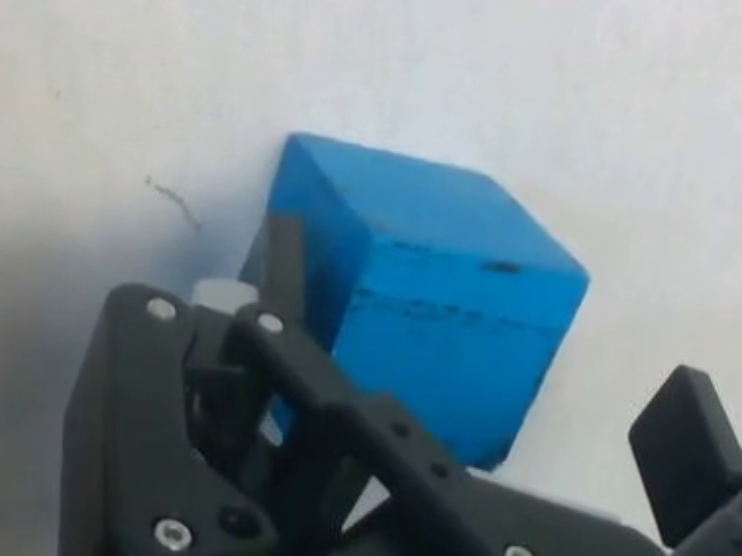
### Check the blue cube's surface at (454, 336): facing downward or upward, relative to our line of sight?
Down.

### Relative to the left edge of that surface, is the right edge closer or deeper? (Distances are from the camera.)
Deeper.

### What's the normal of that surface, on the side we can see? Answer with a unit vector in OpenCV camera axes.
x=0.32, y=0.47, z=-0.83

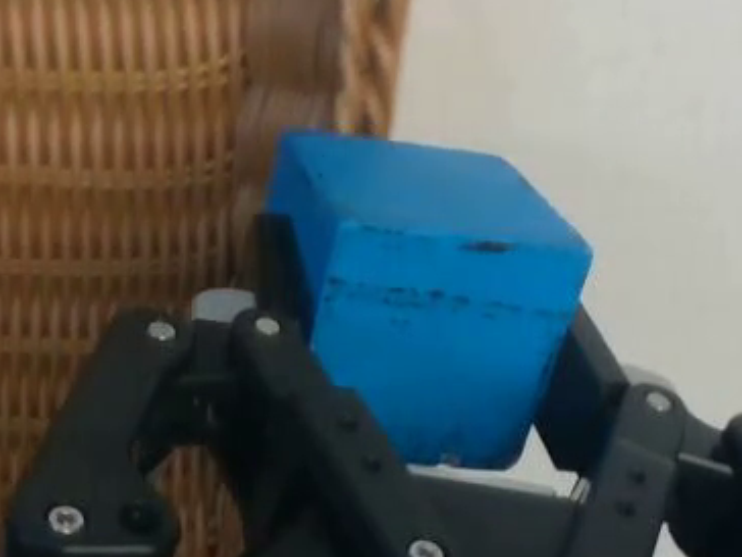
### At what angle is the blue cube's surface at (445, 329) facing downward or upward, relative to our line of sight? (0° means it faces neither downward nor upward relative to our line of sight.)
26 degrees down.

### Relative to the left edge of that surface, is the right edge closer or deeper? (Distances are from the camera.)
Deeper.

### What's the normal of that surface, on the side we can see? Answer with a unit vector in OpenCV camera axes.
x=0.15, y=0.39, z=-0.91

